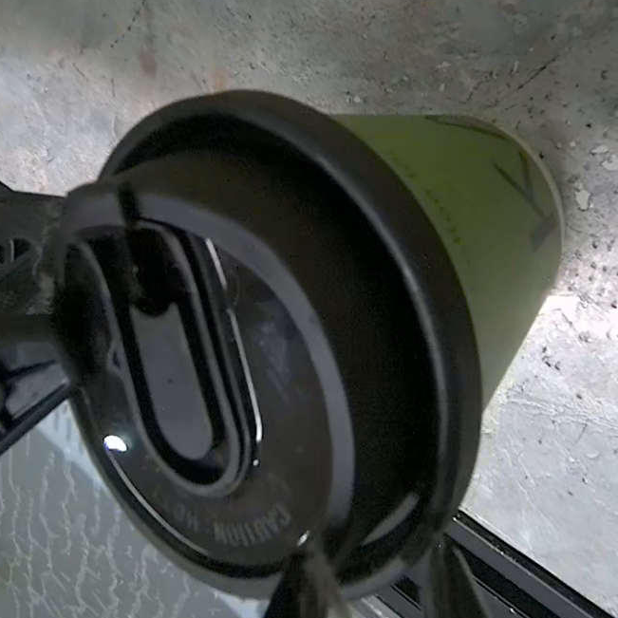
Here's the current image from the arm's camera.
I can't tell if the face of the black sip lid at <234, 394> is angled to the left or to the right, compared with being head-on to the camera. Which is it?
left
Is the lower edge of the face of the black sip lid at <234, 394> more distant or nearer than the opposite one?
more distant
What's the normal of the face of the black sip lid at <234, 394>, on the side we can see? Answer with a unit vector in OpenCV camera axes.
(-0.55, 0.33, -0.77)
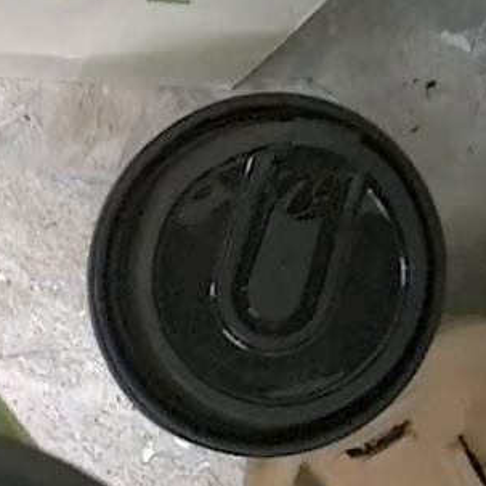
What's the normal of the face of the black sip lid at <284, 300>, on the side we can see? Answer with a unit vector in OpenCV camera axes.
(0.26, -0.02, -0.97)
